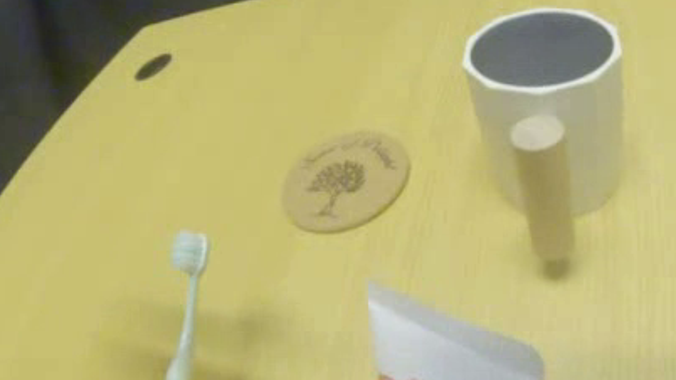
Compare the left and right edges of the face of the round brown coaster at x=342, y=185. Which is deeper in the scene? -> Left
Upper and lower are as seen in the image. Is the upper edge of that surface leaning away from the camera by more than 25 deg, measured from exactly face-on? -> Yes
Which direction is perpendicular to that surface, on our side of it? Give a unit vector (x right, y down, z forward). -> x=-0.36, y=-0.63, z=-0.69
